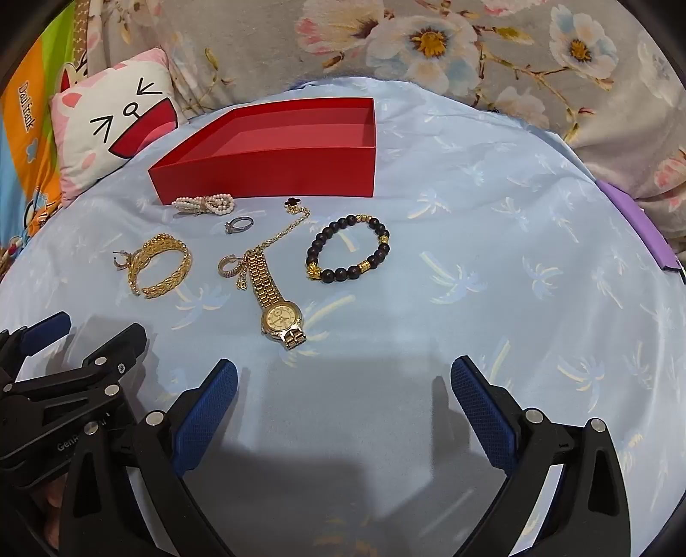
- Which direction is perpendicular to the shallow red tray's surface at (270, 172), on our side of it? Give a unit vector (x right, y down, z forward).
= (-0.09, 0.76, -0.65)
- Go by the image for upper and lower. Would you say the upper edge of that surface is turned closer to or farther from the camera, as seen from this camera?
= Closer.
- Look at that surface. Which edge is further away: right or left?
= Left.
